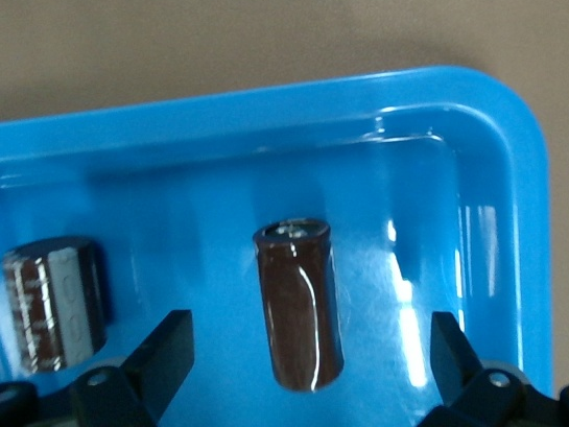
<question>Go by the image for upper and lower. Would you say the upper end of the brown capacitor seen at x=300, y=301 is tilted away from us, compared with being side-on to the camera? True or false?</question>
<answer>False.</answer>
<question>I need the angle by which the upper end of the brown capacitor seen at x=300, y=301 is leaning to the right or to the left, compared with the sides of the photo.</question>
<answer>Left by 5 degrees.</answer>
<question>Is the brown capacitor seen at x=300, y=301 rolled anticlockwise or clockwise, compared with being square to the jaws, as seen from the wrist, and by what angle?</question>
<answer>Anticlockwise by 2 degrees.</answer>
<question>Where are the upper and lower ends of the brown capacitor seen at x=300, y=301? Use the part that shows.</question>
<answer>x=293, y=218 and x=308, y=392</answer>
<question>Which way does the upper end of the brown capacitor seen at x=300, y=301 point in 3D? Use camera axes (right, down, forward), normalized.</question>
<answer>[-0.09, -0.97, -0.23]</answer>
